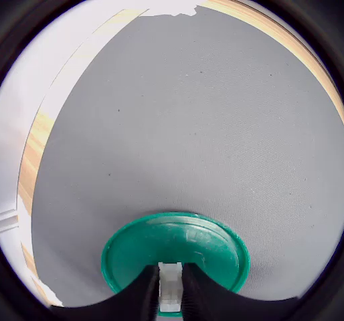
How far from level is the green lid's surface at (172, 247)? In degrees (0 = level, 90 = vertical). 2 degrees.
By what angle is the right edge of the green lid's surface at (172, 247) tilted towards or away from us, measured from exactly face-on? 4 degrees towards.
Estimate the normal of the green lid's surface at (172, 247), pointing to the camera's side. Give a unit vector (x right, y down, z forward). x=-0.07, y=-0.01, z=-1.00
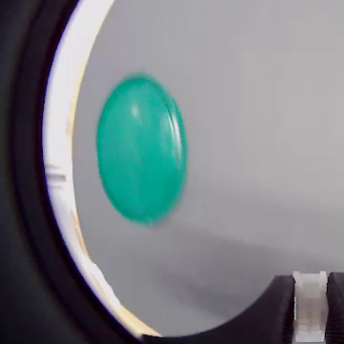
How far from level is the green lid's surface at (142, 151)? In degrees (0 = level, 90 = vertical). 1 degree.
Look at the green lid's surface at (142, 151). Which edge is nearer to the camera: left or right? Right.
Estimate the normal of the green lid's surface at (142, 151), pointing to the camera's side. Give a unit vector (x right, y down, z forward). x=-0.49, y=0.08, z=-0.87
